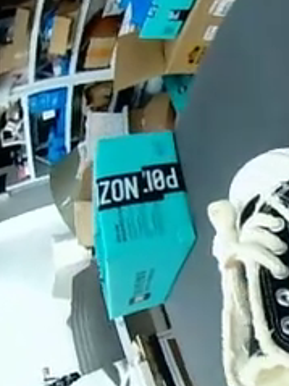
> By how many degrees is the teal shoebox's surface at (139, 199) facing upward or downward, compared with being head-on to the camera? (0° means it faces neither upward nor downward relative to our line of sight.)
32 deg up
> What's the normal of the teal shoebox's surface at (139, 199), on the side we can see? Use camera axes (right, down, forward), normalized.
[0.12, -0.54, -0.83]
